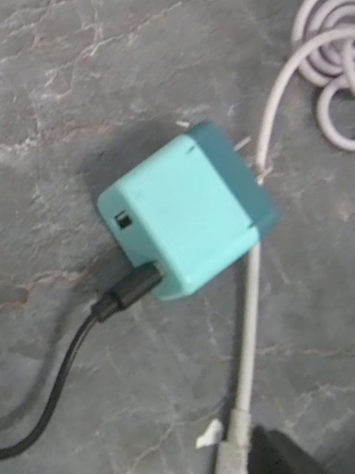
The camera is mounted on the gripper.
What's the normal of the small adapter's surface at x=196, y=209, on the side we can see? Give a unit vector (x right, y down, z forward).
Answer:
(0.44, -0.18, -0.88)
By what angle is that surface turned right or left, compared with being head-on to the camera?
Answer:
28 degrees right
